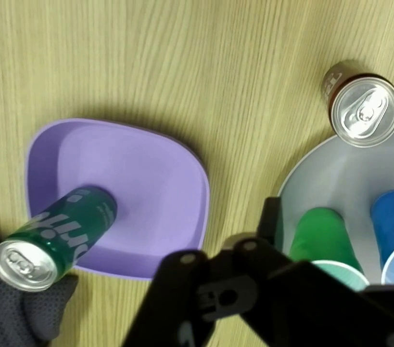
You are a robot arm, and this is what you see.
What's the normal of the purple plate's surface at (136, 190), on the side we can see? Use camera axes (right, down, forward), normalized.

x=-0.24, y=0.38, z=-0.89

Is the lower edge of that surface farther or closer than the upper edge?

farther

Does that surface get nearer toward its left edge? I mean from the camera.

nope

